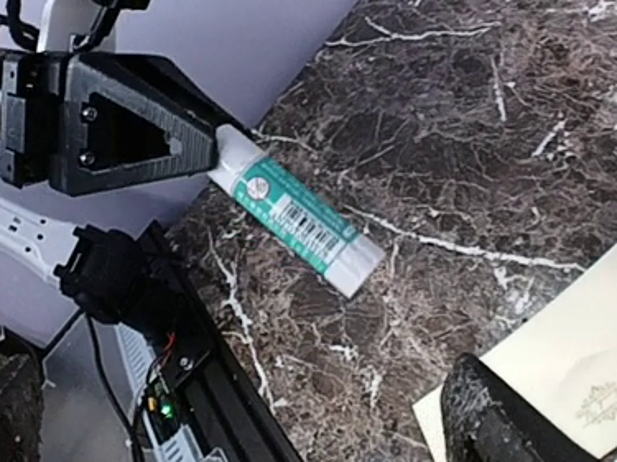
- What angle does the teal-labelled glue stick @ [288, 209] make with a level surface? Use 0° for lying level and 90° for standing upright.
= 49 deg
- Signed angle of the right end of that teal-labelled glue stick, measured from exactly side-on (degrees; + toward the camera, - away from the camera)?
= 7
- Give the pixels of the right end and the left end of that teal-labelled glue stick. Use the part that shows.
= [369, 276] and [208, 140]
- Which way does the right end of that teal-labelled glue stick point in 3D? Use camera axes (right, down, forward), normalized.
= x=0.76, y=0.65, z=-0.07
